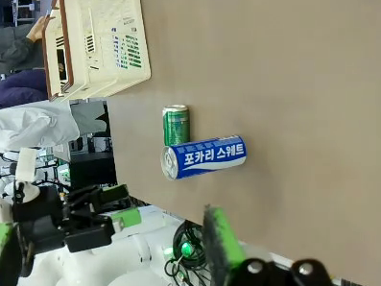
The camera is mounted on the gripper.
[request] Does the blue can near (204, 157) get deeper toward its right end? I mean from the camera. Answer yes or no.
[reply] Yes
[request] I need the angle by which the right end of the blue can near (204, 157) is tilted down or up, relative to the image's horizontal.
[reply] 11° up
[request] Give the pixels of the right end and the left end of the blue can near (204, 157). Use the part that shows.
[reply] (247, 148) and (161, 165)
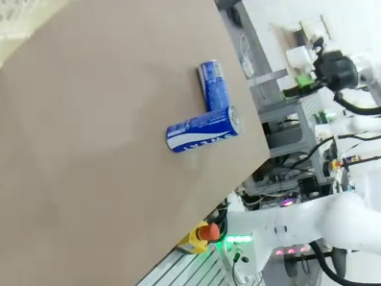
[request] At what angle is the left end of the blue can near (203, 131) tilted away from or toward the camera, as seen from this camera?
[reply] 28° away
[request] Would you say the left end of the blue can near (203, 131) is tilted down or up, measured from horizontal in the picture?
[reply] Down
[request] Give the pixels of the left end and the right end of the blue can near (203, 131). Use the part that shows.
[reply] (166, 142) and (239, 120)
